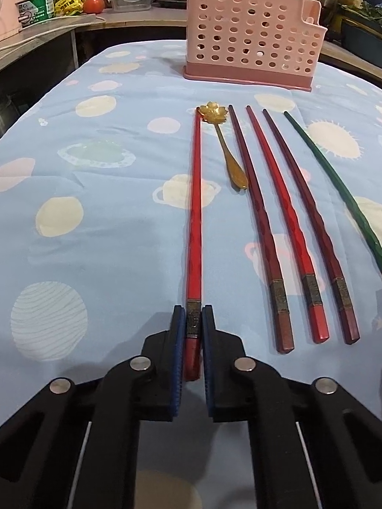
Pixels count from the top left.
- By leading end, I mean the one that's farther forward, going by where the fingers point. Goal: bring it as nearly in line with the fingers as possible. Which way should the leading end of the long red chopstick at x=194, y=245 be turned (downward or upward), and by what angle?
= turn it 41 degrees downward
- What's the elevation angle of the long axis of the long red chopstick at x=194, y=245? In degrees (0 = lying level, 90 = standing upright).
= 1 degree
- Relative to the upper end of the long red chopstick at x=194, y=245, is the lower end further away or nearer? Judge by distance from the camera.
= nearer
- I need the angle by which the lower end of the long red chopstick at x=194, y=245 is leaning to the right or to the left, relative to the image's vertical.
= 1 degree to the left
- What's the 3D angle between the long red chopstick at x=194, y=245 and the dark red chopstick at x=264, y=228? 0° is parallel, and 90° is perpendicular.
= 3 degrees
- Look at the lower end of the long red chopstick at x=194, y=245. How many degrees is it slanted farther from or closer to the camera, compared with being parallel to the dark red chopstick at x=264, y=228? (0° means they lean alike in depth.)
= 1 degree closer to the camera
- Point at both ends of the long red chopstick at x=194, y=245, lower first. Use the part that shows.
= x=191, y=380 and x=197, y=109
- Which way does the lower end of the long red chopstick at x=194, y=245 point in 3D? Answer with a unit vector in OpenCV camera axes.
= [-0.03, 0.85, -0.53]
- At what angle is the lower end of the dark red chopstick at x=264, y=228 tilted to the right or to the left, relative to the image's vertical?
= 13 degrees to the right
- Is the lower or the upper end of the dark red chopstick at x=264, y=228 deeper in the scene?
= the upper end
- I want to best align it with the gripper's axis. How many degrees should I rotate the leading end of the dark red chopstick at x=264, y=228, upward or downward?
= turn it 41 degrees downward
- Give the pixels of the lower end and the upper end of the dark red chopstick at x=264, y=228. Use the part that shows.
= x=286, y=352 and x=229, y=105
